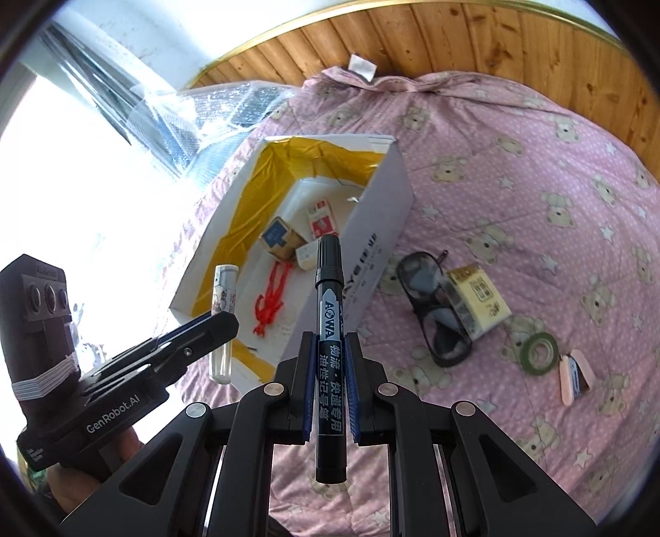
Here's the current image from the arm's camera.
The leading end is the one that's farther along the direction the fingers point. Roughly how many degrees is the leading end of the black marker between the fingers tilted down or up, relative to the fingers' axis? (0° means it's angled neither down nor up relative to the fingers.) 41 degrees up
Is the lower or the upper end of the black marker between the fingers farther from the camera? Upper
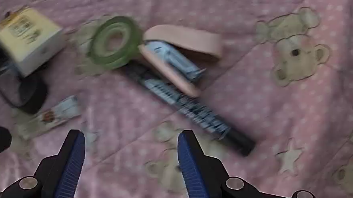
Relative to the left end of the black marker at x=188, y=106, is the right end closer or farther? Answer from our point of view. Closer
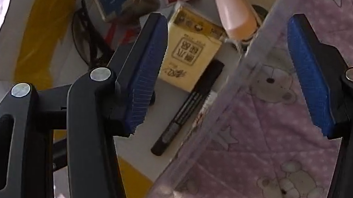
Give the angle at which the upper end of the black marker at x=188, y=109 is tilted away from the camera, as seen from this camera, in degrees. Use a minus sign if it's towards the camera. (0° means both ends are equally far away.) -26
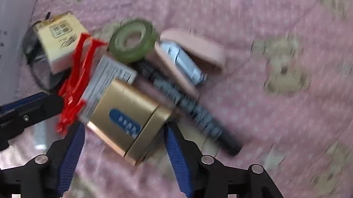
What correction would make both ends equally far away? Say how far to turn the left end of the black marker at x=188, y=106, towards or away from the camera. Turn it 8 degrees towards the camera
